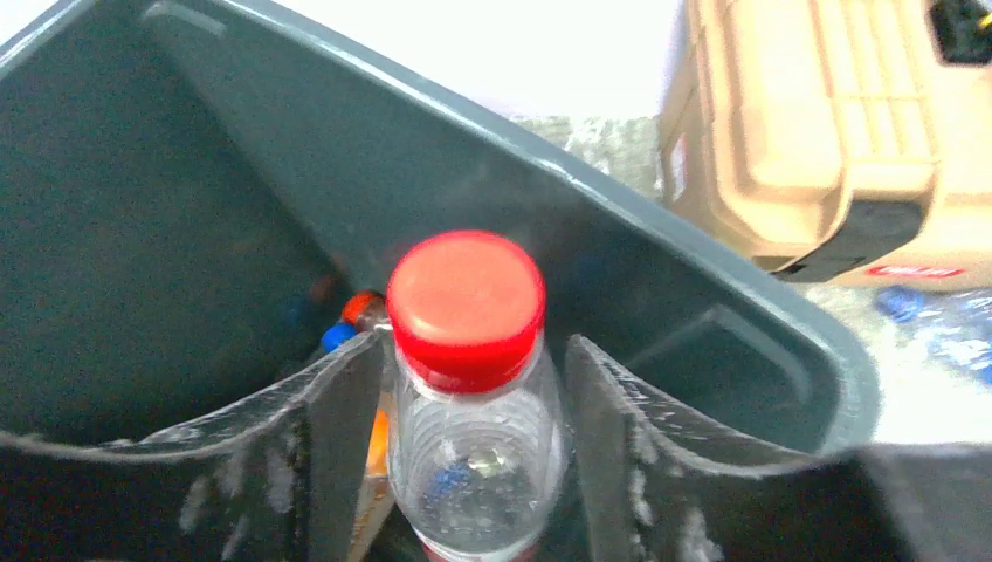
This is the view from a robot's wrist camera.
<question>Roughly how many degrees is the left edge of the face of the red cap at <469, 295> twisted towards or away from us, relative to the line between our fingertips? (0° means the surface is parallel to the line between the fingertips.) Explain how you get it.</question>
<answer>Normal (right, down, forward): (0.02, -0.56, -0.83)
Line between the fingertips: (1.00, 0.01, 0.00)
Result: Towards by 1°</answer>
